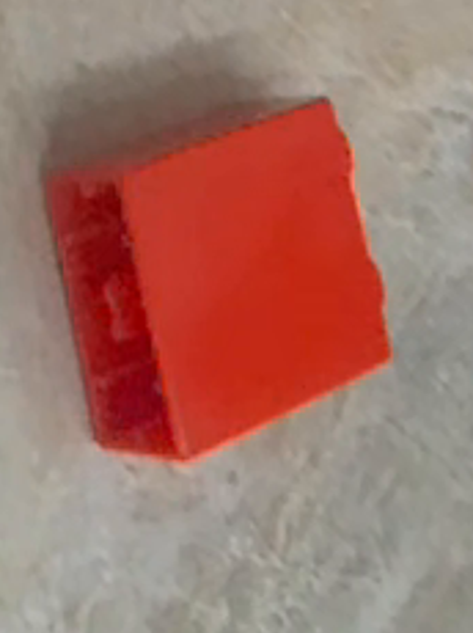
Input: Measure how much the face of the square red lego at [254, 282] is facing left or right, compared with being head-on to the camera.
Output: right by 44°
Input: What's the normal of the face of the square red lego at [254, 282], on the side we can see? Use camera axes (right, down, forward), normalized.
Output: x=0.69, y=0.01, z=-0.72
